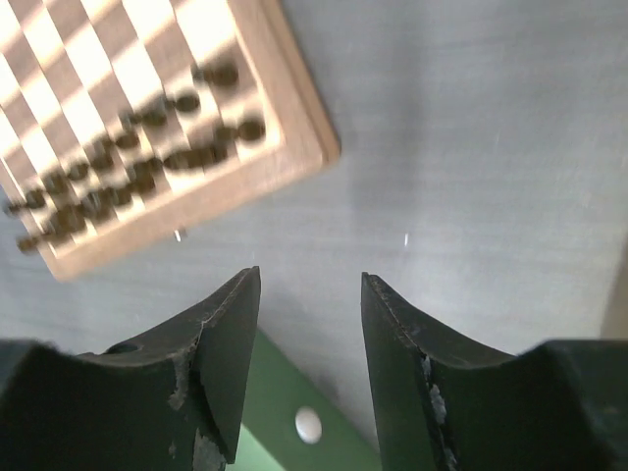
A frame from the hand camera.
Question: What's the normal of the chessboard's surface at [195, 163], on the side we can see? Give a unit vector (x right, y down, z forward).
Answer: x=-0.37, y=0.30, z=-0.88

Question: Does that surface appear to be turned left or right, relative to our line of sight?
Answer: left

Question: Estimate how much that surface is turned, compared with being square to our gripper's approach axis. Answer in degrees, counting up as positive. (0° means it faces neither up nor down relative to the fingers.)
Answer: 31

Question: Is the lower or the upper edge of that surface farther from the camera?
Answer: the lower edge

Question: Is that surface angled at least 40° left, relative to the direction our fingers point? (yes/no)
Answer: no

